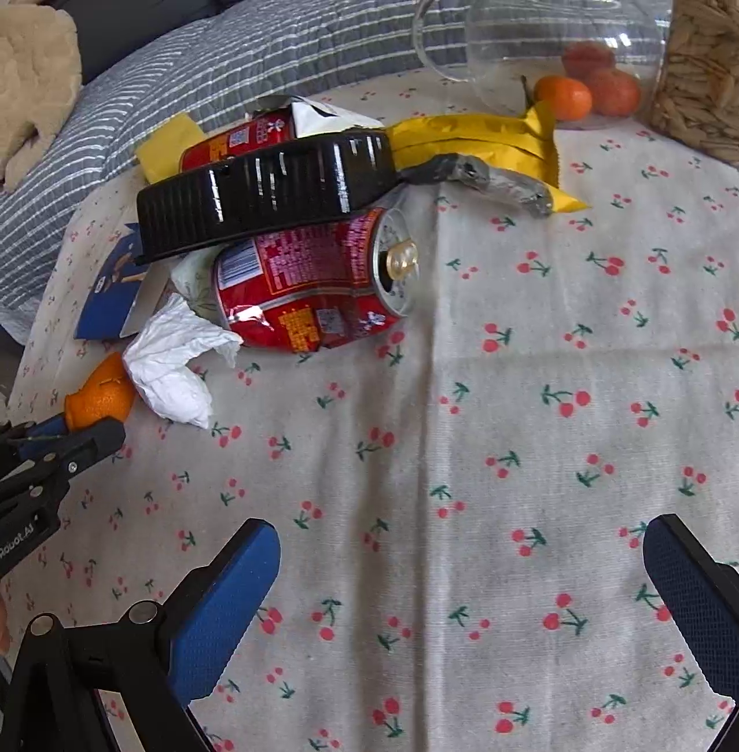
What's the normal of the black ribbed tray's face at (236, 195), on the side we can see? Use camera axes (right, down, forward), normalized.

[-0.23, 0.35, -0.91]

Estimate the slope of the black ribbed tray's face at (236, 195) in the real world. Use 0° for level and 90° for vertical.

46°.

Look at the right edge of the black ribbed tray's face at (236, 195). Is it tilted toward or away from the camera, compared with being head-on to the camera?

Toward the camera.

